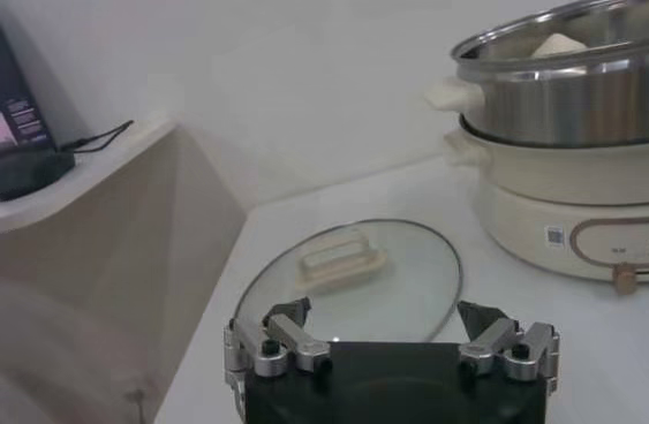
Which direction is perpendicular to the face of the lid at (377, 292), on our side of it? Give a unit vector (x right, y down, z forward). [-0.31, -0.83, -0.46]
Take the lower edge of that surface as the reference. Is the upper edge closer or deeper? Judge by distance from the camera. Deeper
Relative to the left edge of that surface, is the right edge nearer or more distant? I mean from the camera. Nearer
